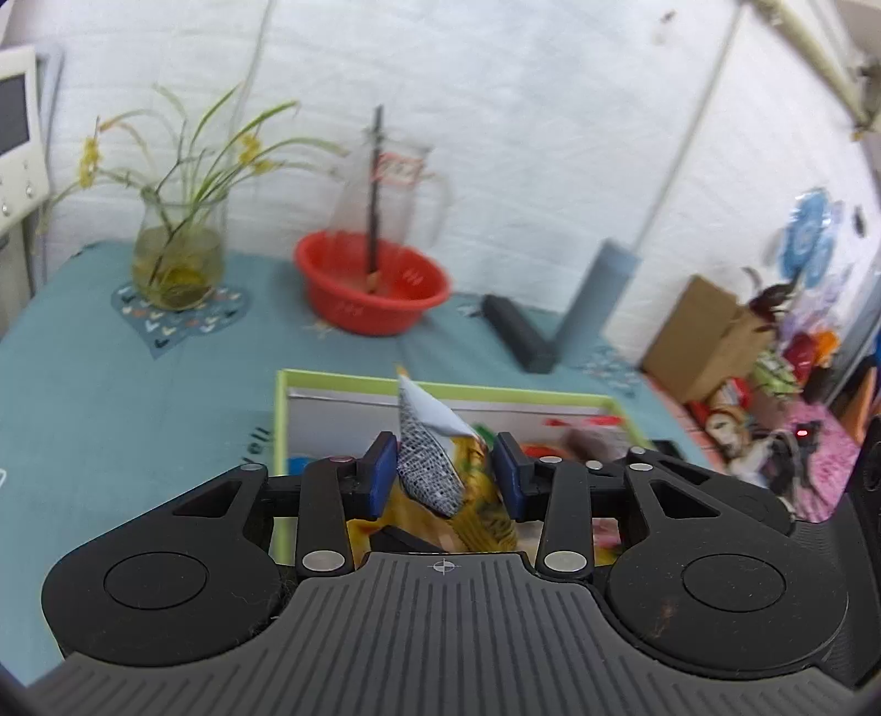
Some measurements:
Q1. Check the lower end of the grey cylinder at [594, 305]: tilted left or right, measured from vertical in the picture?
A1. left

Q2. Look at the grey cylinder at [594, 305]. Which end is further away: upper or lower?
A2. lower

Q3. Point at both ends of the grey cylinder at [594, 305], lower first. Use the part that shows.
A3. [562, 364] and [624, 246]

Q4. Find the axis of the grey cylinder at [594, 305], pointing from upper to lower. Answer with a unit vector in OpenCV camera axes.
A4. [-0.32, 0.80, 0.51]

